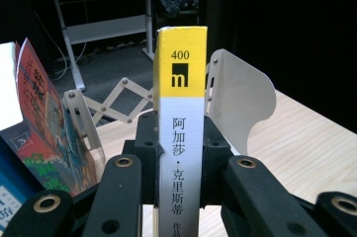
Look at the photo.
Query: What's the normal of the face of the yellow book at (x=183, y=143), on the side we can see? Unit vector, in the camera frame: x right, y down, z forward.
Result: [0.12, 0.17, -0.98]
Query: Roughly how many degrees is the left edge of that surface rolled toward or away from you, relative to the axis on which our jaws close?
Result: 0°
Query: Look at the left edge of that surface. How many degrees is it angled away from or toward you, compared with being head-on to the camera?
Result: Toward me by 8°
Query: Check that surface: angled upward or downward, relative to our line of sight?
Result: Downward
